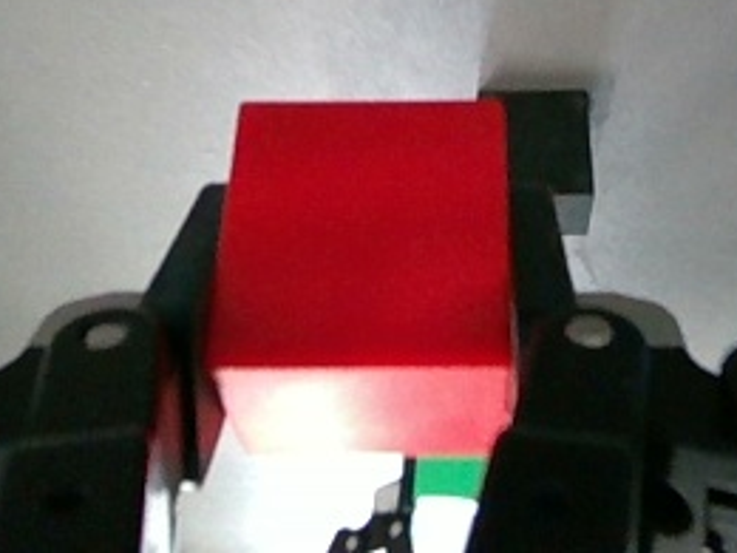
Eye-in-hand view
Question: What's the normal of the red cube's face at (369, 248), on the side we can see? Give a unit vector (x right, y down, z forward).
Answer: [-0.04, -0.40, -0.91]

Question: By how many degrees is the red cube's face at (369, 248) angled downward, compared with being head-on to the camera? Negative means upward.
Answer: -25

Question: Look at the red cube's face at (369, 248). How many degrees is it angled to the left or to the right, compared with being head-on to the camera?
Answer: Left by 3 degrees.

